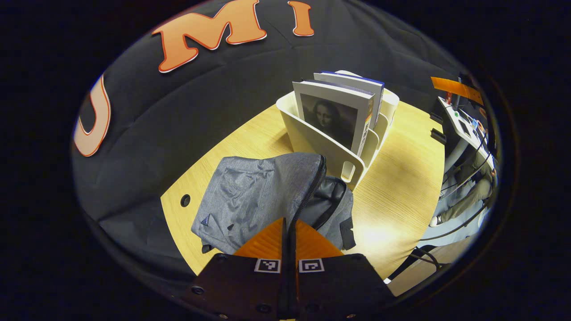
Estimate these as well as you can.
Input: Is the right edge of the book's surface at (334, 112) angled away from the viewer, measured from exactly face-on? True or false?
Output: false
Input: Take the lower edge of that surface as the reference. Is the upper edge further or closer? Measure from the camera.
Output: closer
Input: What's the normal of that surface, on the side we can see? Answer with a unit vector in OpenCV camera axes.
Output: (-0.75, 0.59, -0.29)
